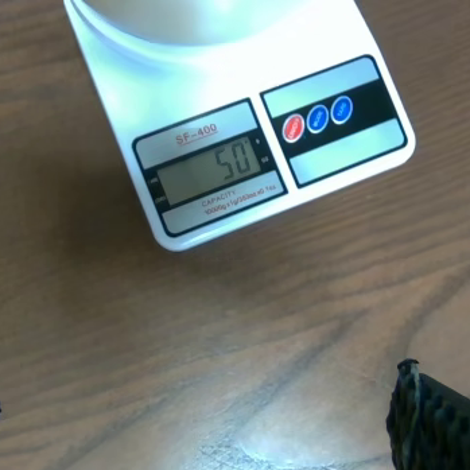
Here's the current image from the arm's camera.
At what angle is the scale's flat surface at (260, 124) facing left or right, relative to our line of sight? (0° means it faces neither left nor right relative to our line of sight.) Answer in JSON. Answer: {"direction": "right", "degrees": 15}
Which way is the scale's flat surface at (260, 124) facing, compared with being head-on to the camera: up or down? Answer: Up.
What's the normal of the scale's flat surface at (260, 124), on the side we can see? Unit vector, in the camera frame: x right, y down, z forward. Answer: [0.19, -0.11, -0.98]
